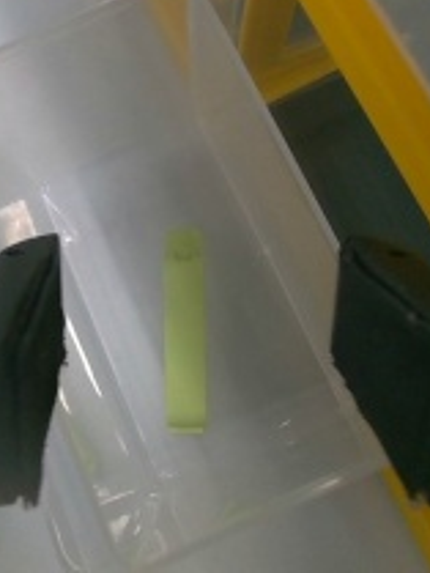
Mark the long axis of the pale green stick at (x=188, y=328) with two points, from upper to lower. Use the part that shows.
(x=189, y=228) and (x=186, y=432)
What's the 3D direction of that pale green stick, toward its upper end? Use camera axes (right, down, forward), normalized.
x=0.00, y=-0.99, z=0.13
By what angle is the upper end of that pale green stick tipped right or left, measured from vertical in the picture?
1 deg right
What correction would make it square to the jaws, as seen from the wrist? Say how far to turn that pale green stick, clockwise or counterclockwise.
turn it 1 deg counterclockwise
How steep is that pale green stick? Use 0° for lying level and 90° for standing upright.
2 deg
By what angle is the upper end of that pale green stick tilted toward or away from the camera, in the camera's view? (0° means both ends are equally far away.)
4 deg away
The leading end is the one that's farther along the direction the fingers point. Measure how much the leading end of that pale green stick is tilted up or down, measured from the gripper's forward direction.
60 deg up
